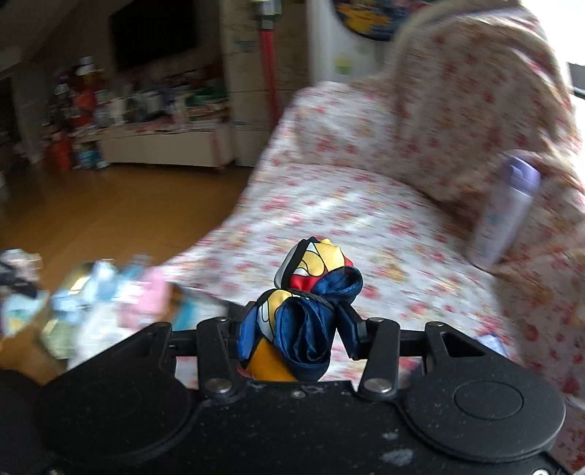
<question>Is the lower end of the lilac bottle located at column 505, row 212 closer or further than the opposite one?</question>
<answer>Further</answer>
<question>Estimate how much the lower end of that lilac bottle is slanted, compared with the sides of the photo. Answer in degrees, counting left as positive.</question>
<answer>21</answer>
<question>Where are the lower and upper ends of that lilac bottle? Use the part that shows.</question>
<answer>column 480, row 269 and column 524, row 154</answer>
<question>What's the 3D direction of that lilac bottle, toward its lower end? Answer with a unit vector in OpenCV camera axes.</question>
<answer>[-0.06, 0.84, 0.54]</answer>
